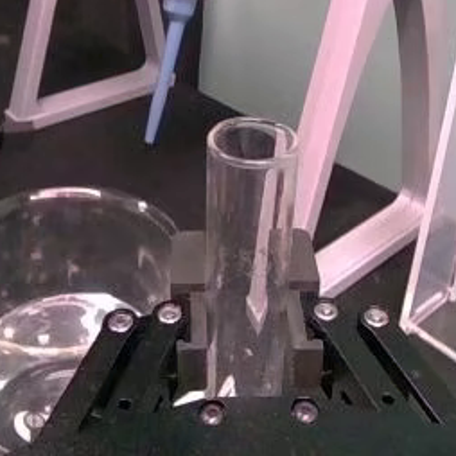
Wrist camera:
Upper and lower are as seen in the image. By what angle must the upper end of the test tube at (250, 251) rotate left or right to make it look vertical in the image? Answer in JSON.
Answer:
{"turn": "left", "degrees": 2}
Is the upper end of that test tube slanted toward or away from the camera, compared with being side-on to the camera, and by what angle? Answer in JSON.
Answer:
{"direction": "toward", "degrees": 33}
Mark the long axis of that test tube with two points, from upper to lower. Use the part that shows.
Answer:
(255, 119) and (244, 398)
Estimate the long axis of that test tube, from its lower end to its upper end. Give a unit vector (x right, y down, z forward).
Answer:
[0.03, -0.86, -0.50]
